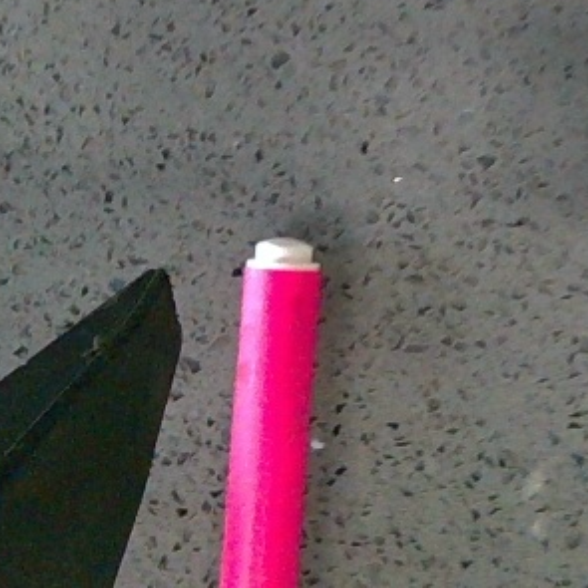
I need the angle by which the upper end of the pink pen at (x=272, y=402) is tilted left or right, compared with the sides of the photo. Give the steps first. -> Ends: upper (x=284, y=239); lower (x=258, y=587)
Result: Right by 4°.
